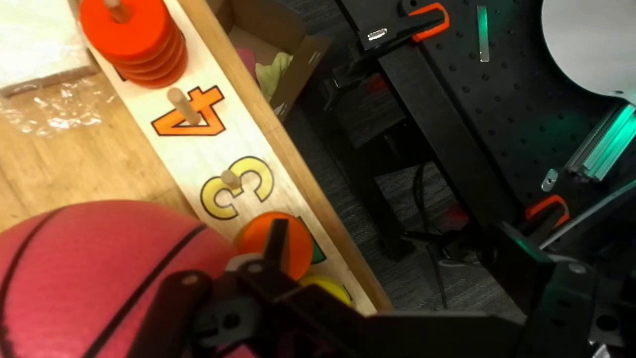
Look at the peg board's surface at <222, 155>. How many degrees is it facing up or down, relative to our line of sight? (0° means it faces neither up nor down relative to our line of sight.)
8 degrees up

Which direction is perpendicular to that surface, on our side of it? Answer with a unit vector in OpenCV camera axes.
x=0.11, y=-0.07, z=-0.99

